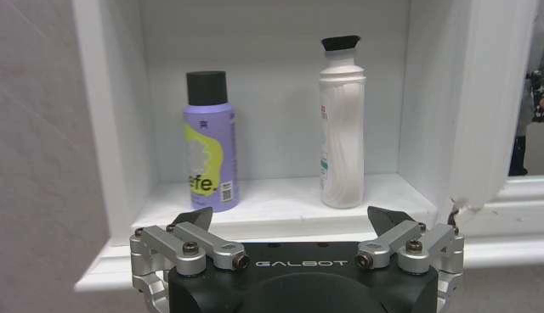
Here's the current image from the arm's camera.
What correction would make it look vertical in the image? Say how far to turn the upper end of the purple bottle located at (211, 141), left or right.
turn it 4° right
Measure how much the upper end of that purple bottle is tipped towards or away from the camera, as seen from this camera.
11° towards
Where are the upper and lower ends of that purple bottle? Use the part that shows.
(206, 71) and (217, 211)
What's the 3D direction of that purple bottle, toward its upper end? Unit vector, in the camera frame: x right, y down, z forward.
[-0.04, -0.97, -0.24]
